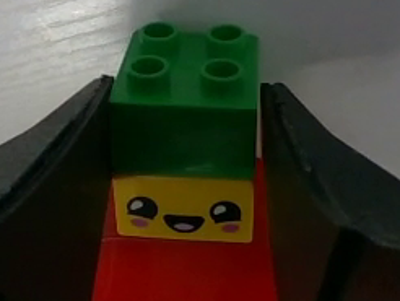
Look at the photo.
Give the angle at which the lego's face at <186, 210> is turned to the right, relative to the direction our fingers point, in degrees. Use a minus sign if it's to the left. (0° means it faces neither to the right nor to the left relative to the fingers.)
-1

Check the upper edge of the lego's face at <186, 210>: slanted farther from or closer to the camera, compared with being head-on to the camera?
Closer

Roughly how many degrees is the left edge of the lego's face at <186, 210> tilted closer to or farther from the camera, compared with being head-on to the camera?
Farther by 5°

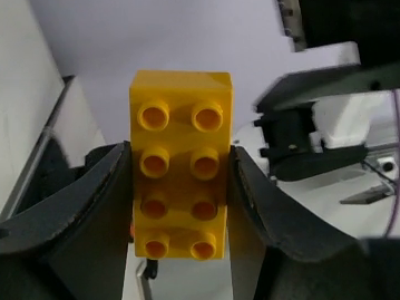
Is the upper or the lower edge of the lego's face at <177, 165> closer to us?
Upper

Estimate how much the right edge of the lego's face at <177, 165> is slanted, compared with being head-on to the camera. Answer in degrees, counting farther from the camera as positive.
-3

